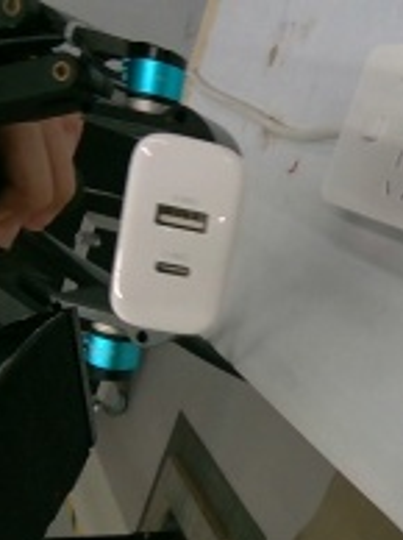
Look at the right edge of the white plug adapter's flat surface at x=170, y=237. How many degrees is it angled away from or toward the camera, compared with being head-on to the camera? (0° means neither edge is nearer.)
5° toward
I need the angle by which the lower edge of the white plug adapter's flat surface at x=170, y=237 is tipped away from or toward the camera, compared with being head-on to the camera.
5° away
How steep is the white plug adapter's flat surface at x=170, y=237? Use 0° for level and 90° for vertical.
64°
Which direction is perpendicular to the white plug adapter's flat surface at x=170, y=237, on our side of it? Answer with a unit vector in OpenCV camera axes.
[-0.04, 0.13, -0.99]
